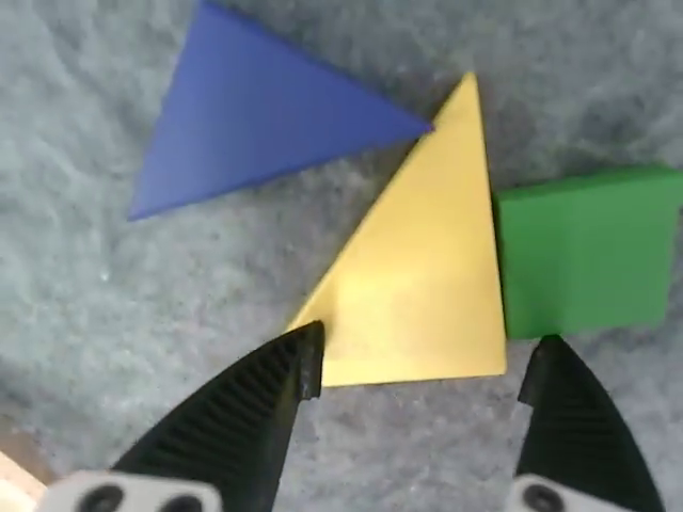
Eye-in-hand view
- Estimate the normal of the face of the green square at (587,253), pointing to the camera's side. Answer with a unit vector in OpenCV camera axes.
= x=-0.10, y=0.50, z=-0.86
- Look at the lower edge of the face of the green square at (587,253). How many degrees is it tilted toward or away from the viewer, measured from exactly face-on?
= Away by 31 degrees.
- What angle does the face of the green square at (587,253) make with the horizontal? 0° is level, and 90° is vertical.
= 3 degrees.
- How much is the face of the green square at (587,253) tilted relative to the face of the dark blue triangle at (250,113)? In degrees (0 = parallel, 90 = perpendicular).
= 4 degrees.
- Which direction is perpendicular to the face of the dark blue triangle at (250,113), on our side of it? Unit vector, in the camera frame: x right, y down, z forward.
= x=-0.07, y=0.44, z=-0.89
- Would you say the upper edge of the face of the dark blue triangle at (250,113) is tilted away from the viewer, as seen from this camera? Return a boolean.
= False
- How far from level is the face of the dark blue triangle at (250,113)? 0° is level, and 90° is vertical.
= 3 degrees.
